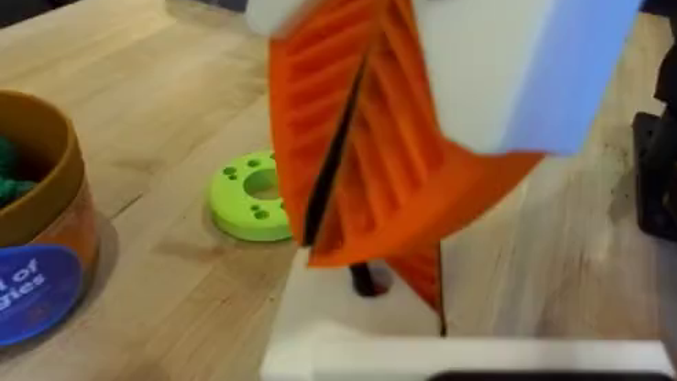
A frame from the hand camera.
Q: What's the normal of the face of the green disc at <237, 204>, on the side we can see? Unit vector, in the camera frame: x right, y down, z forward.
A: [0.01, -0.74, -0.67]
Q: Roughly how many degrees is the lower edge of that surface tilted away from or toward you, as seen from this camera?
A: toward me by 47 degrees
